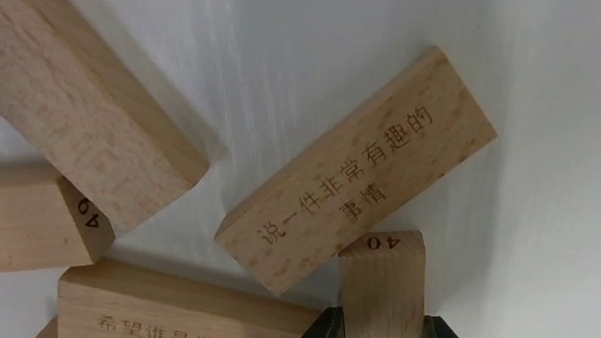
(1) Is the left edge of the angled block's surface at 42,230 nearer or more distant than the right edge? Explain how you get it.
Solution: Normal (right, down, forward): x=-0.07, y=0.34, z=-0.94
Result: More distant.
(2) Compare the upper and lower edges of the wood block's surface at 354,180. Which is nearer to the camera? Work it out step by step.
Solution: Normal (right, down, forward): x=-0.11, y=0.35, z=-0.93
Result: The upper edge.
